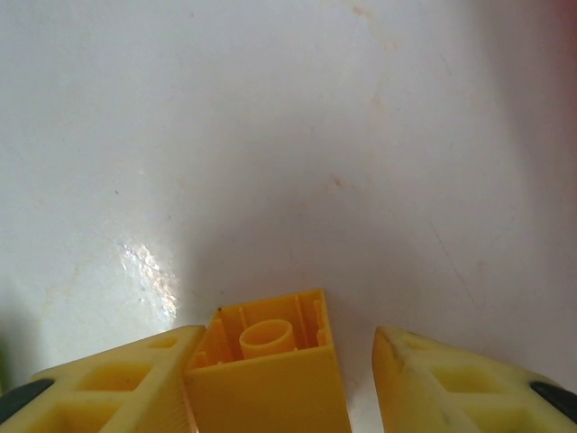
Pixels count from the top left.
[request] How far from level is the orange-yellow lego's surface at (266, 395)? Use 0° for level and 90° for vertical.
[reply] 4 degrees
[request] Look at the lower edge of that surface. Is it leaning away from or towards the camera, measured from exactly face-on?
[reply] Away from the camera
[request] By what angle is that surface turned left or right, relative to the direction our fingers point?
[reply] Left by 2 degrees
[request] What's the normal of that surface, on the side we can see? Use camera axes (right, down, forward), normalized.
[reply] (-0.03, 0.11, -0.99)
